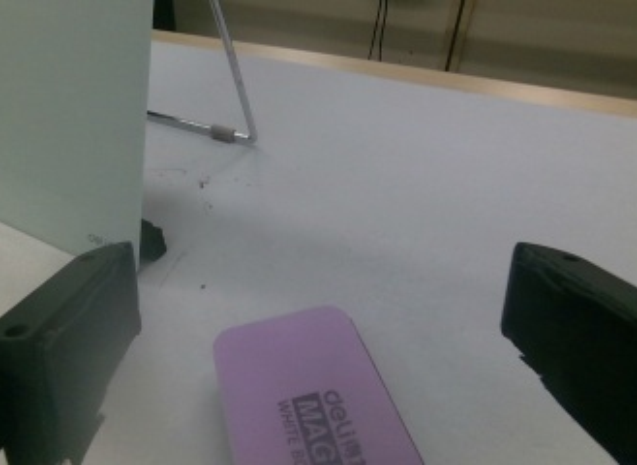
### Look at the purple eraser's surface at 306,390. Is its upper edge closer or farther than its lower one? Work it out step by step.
Normal (right, down, forward): x=0.02, y=-0.76, z=-0.65
Result: Farther.

